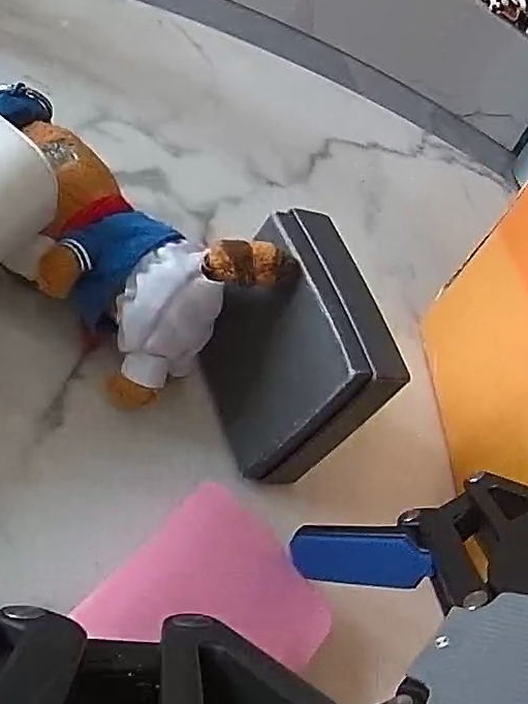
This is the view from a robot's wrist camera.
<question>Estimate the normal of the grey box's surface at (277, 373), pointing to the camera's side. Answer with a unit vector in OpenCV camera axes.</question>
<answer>x=-0.74, y=-0.01, z=-0.68</answer>
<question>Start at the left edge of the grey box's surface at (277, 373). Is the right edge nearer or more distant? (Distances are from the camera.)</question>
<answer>Nearer</answer>
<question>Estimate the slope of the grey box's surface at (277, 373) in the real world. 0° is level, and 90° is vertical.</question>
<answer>87 deg</answer>
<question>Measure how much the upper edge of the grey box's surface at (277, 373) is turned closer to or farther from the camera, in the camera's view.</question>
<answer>0 deg</answer>
